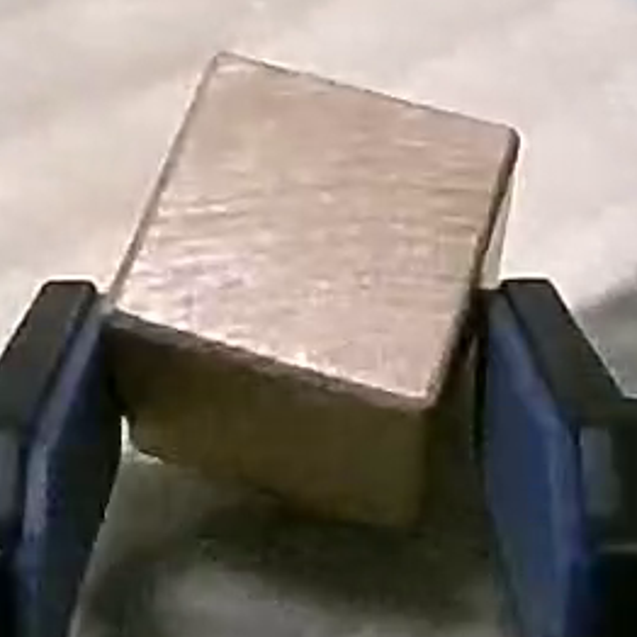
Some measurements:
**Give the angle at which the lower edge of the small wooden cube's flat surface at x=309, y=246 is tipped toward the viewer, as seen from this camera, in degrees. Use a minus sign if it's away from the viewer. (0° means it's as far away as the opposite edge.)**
34

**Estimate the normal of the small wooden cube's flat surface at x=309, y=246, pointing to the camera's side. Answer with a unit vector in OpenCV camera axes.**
x=0.03, y=-0.52, z=-0.85

